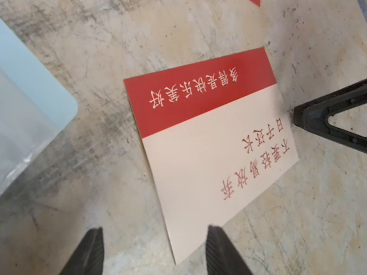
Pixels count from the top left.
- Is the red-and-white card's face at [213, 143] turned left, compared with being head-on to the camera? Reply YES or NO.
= NO
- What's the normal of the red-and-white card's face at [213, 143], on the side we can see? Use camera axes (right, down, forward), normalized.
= x=0.66, y=-0.09, z=-0.75
